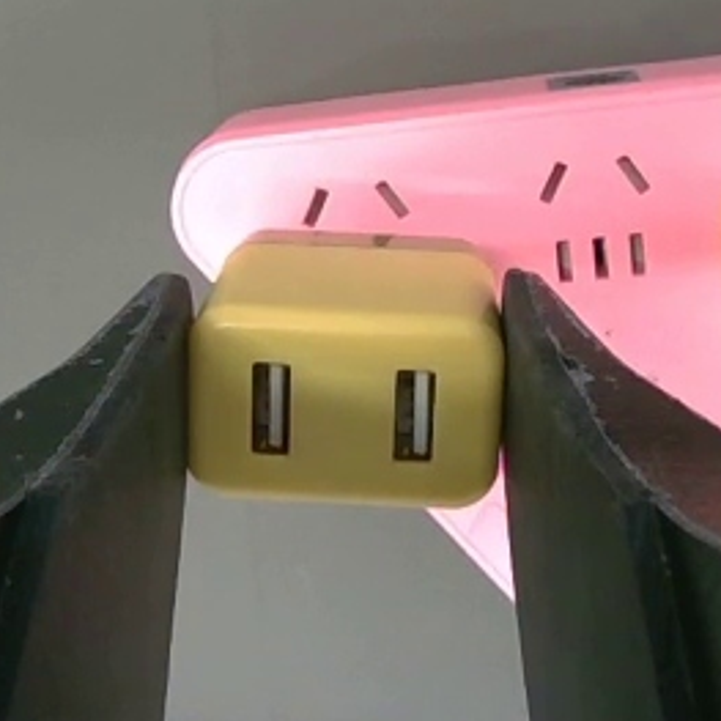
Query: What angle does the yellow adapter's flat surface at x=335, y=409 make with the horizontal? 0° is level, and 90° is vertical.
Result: 15 degrees
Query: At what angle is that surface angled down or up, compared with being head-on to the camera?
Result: Down by 21 degrees
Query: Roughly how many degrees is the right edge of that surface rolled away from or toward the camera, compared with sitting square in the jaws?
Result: Toward by 3 degrees
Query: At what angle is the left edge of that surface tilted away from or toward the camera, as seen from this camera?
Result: Away by 4 degrees
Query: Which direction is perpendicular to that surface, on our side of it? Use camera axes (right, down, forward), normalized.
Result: (-0.05, 0.31, -0.95)
